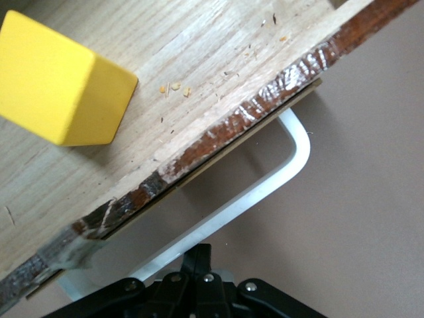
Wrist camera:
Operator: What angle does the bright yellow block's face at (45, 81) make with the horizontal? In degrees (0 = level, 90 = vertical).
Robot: 3 degrees
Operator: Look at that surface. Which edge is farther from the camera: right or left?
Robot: left
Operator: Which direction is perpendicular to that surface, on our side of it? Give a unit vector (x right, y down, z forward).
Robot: x=-0.12, y=0.09, z=-0.99
